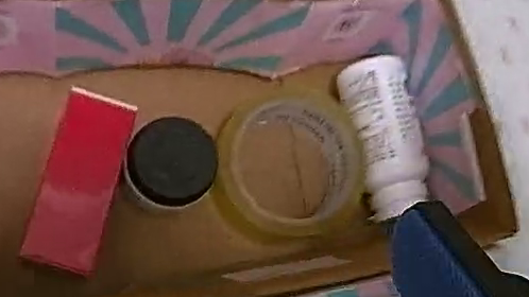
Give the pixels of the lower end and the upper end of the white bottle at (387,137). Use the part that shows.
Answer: (404,218) and (368,57)
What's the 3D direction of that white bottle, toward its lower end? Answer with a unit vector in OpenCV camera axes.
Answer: (0.20, 0.97, -0.13)
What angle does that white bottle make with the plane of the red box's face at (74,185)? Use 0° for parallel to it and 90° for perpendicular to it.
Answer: 3°
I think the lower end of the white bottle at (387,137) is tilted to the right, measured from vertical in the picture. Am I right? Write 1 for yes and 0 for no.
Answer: 1
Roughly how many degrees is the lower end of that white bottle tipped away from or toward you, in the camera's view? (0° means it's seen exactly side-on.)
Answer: toward me by 6°
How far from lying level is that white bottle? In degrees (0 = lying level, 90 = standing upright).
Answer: 4°
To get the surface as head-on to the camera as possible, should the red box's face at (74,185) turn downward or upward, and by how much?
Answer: turn it downward by 10°
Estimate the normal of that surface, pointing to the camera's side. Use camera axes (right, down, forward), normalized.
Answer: (0.31, -0.23, -0.92)
